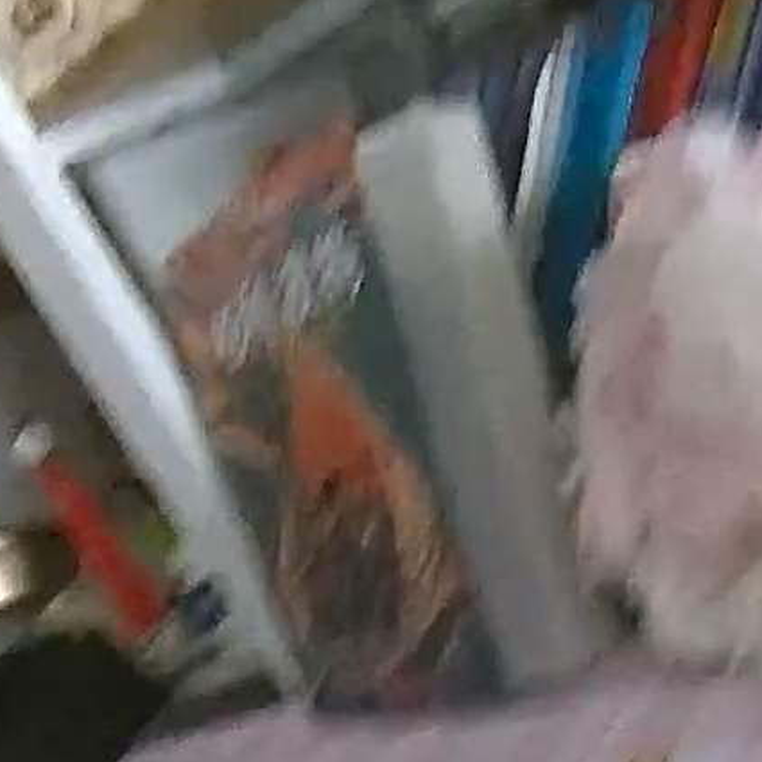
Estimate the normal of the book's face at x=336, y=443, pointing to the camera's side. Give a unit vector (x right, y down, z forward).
x=-0.81, y=0.22, z=-0.55
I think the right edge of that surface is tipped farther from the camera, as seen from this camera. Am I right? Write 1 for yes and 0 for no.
0
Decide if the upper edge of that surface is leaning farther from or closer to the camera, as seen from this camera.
closer
